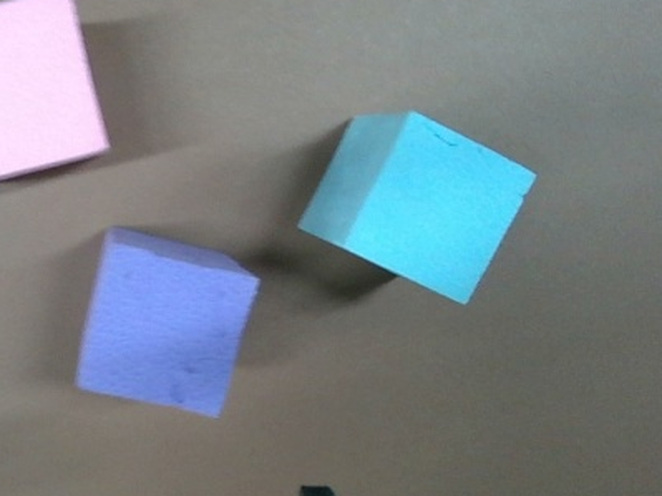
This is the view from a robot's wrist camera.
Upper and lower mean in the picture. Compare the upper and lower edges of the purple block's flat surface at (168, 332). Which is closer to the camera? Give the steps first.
Normal (right, down, forward): (0.34, 0.13, -0.93)
Result: The upper edge.
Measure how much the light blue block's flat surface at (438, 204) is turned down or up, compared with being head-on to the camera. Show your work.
Normal (right, down, forward): (0.31, 0.14, -0.94)
Result: Down by 5°.
